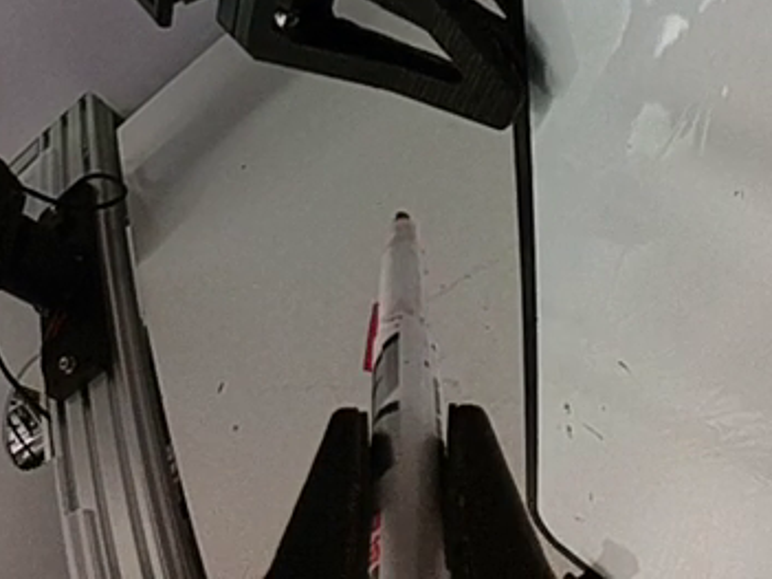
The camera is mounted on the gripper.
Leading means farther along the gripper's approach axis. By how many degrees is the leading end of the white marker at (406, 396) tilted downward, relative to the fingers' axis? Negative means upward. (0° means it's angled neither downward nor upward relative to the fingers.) 6
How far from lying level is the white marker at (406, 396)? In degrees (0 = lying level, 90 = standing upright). 24 degrees
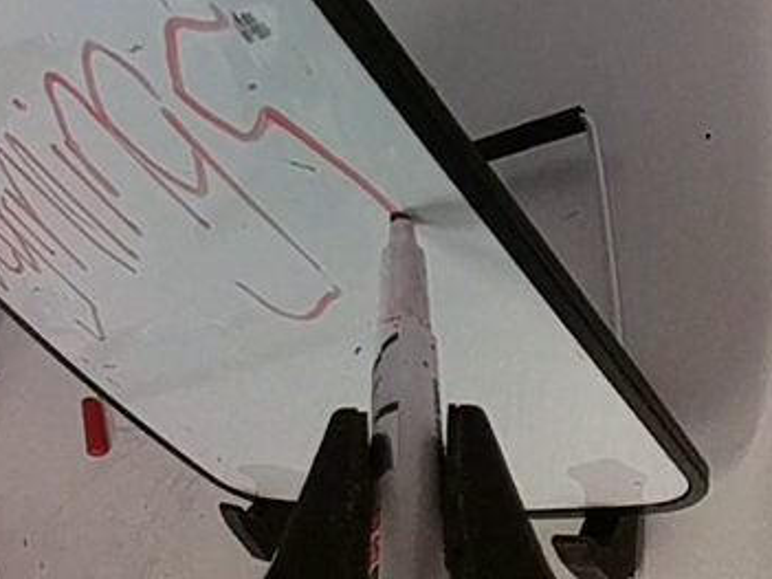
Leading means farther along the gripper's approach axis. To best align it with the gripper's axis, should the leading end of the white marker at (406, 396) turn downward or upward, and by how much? Turn it up by 12 degrees
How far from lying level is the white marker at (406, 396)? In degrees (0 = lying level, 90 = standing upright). 28 degrees
